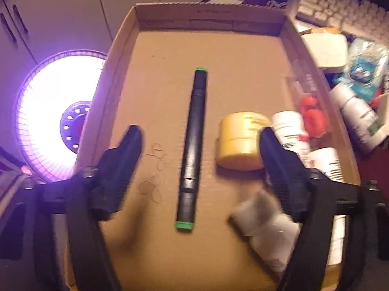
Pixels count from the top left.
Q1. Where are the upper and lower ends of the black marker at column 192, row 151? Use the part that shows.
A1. column 201, row 68 and column 184, row 232

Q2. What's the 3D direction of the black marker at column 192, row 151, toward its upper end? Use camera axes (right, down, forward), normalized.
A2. (0.09, -0.92, 0.39)

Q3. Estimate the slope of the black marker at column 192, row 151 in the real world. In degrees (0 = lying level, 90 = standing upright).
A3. 2 degrees.

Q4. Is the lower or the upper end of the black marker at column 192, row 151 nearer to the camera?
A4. Lower.

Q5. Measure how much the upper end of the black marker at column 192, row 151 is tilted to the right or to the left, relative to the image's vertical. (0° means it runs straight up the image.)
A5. Right by 6 degrees.

